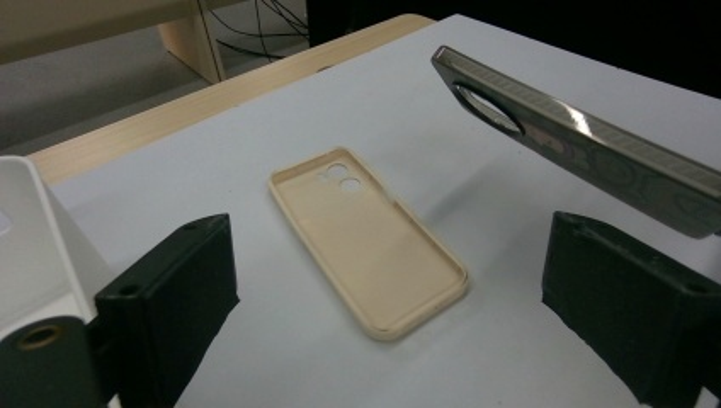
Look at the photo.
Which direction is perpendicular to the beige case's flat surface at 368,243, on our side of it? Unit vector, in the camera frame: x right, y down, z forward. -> [0.01, -0.69, -0.72]
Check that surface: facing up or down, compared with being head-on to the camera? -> Up.
